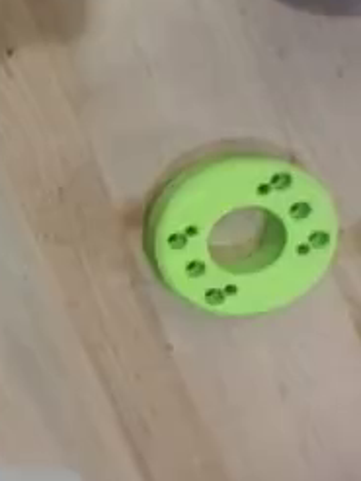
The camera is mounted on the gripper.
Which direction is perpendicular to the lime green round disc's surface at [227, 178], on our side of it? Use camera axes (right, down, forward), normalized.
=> x=0.37, y=0.29, z=-0.88
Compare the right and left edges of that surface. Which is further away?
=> The right edge
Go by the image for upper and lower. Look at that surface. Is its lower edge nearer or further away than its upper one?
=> Further away
